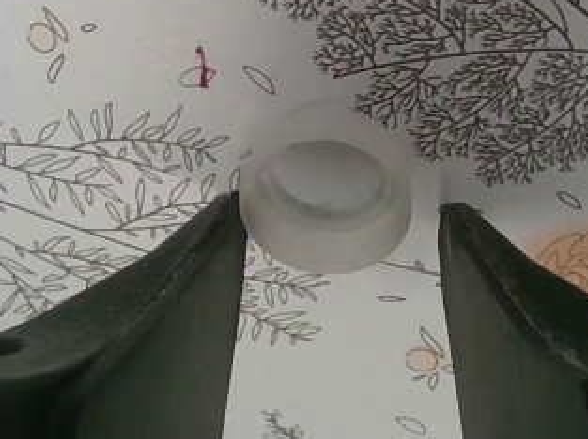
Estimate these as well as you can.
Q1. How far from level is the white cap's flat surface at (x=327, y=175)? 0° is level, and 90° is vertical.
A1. 2 degrees

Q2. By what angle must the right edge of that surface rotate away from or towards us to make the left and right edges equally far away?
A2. Turn it 7 degrees away from us

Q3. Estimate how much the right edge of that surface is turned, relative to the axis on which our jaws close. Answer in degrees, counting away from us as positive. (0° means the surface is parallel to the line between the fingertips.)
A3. -4

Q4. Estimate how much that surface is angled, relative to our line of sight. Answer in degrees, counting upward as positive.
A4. -32

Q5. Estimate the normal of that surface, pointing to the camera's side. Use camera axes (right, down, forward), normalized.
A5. (-0.14, 0.57, -0.81)

